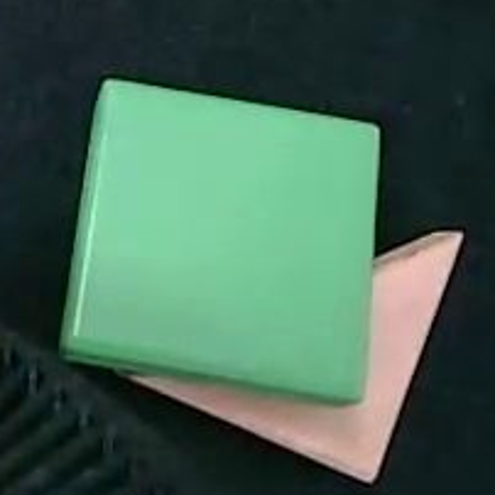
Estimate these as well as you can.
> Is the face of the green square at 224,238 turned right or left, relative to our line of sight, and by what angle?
Right by 16 deg.
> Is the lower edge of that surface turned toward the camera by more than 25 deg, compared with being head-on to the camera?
No.
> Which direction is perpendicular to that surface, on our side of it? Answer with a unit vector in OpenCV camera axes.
x=0.28, y=-0.22, z=-0.94
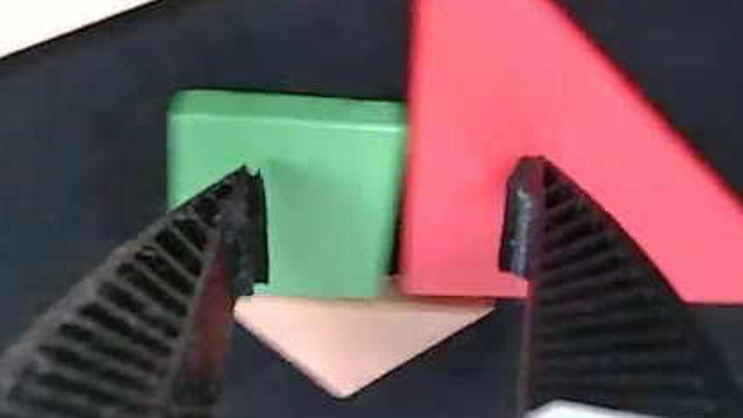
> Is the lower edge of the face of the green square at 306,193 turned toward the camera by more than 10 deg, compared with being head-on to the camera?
No.
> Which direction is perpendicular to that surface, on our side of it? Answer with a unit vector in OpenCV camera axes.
x=0.04, y=0.55, z=-0.83
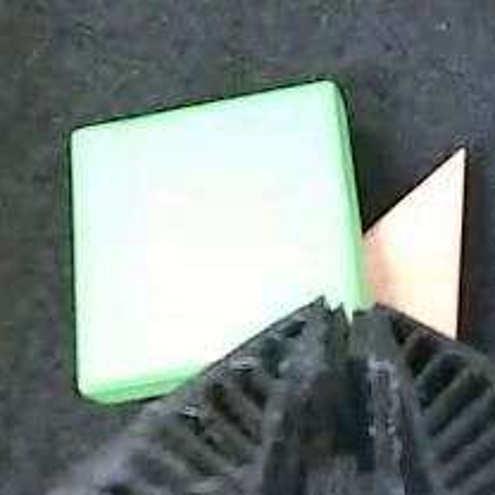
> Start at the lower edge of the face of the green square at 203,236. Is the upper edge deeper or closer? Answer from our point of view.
Deeper.
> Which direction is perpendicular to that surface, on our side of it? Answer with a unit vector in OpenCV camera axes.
x=-0.26, y=-0.26, z=-0.93
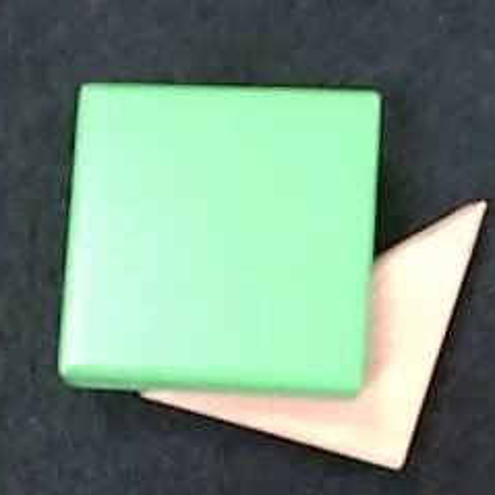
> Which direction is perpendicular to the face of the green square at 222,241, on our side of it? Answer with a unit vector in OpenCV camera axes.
x=0.03, y=-0.27, z=-0.96
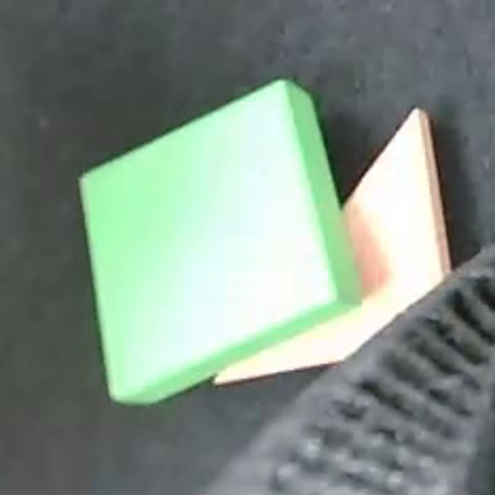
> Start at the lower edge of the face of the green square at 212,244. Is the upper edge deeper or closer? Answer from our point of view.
Deeper.
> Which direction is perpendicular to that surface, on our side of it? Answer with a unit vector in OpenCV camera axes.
x=-0.56, y=-0.18, z=-0.81
